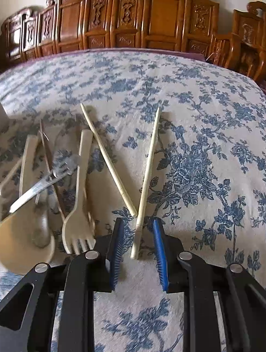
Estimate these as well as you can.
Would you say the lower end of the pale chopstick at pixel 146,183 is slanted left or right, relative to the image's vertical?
Left.
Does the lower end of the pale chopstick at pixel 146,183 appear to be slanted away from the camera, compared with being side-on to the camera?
No.
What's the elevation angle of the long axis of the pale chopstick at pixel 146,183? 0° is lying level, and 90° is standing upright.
1 degree.
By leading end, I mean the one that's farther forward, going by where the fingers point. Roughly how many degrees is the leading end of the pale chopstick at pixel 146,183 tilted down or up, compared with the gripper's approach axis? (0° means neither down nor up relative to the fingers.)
44 degrees up.
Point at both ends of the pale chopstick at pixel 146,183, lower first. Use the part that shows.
133,259 and 158,107
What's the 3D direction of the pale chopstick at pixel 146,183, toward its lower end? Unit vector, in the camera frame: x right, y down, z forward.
[-0.18, 0.82, -0.54]
